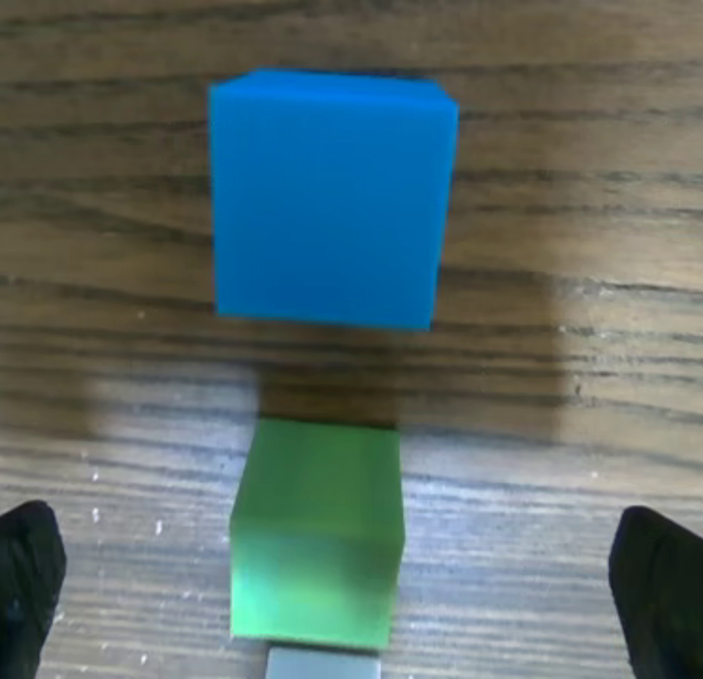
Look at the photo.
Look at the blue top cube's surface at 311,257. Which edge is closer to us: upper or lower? The upper edge.
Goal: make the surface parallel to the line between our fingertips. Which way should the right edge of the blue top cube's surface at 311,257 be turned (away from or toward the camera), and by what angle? Turn it away from the camera by 3°.
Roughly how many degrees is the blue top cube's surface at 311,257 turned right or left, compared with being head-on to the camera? Left by 7°.
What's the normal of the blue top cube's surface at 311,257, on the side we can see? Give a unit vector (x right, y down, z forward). x=-0.05, y=0.41, z=-0.91
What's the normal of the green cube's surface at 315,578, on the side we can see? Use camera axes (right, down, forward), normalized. x=-0.02, y=0.40, z=-0.91
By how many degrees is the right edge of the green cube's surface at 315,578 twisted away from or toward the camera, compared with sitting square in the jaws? Toward the camera by 2°.
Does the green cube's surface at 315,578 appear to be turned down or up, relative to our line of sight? Down.
